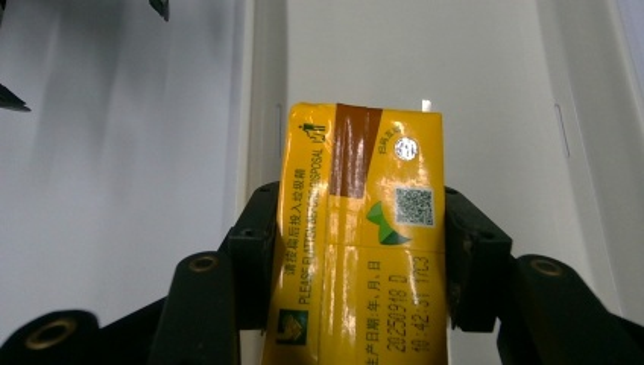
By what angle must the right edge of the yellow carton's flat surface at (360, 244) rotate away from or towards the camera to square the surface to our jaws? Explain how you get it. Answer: Normal (right, down, forward): x=-0.02, y=-0.31, z=-0.95
Line between the fingertips: x=1.00, y=0.01, z=0.01
Result: turn it away from the camera by 2°
